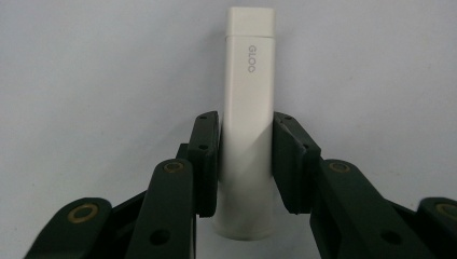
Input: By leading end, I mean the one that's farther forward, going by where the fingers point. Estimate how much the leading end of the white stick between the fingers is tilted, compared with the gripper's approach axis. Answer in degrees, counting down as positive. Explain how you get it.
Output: Ends: upper (250, 7); lower (245, 239)
Axis, lower to upper (right, down, forward): [0.03, -1.00, 0.03]
Fingers: [0.00, -0.32, 0.95]
Result: -70
